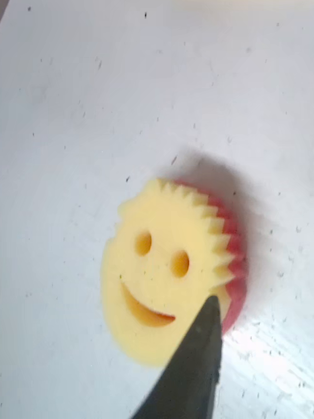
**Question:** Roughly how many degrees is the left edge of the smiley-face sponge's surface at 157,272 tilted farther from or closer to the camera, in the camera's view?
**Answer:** 45° farther.

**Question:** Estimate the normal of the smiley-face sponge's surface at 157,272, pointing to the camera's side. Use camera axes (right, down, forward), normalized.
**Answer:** x=-0.71, y=-0.06, z=-0.70

